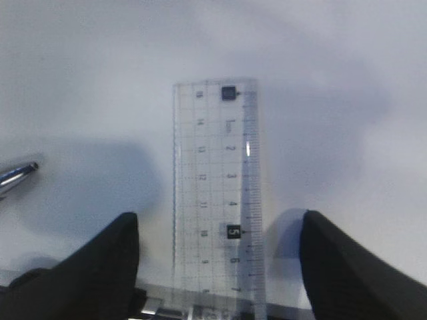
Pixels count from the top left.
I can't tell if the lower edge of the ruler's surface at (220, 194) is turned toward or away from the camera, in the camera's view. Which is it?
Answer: Away
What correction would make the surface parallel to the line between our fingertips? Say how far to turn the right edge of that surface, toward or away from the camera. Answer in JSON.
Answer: {"turn": "away", "degrees": 1}
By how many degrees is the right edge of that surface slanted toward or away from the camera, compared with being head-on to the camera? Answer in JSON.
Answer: {"direction": "none", "degrees": 0}
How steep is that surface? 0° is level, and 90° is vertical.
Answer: 0 deg
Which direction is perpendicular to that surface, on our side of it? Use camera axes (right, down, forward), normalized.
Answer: (-0.03, 0.14, -0.99)
